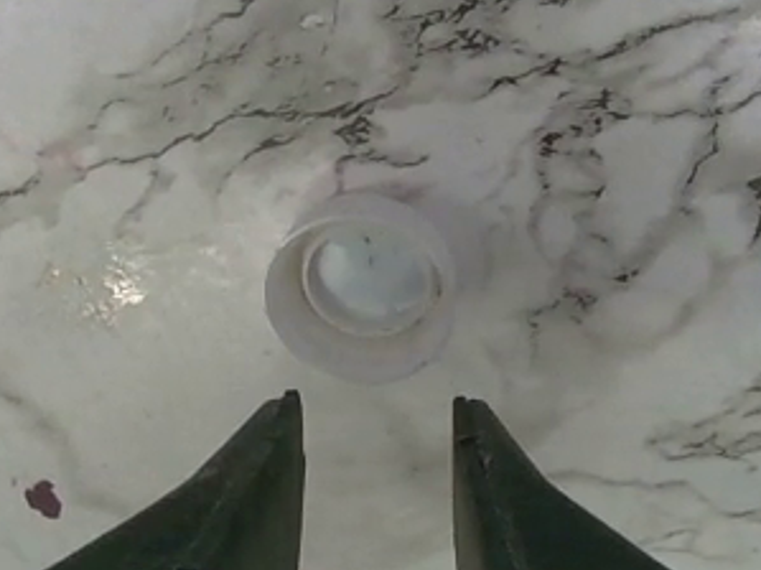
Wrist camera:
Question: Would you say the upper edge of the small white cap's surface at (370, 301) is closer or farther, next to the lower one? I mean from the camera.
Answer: closer

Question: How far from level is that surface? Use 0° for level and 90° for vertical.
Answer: 2°

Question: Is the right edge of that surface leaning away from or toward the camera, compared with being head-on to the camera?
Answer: toward

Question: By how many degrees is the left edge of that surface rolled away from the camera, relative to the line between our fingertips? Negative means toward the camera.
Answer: 9

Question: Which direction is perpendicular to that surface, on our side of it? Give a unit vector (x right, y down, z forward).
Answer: x=-0.18, y=0.47, z=-0.86

